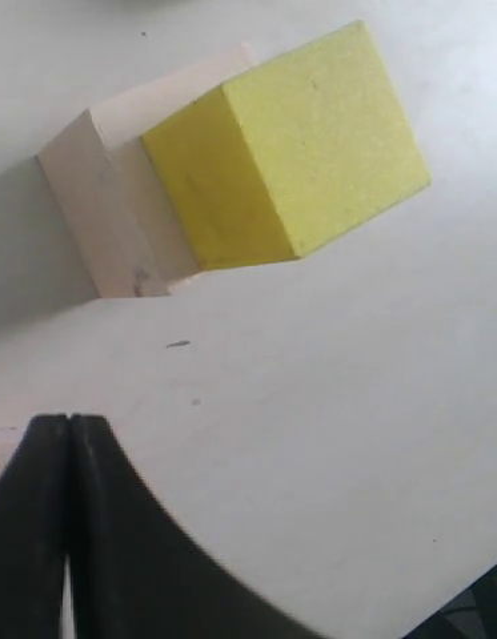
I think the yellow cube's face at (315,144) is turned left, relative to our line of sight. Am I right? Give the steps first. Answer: Normal (right, down, forward): x=0.54, y=-0.01, z=-0.84
Result: No.
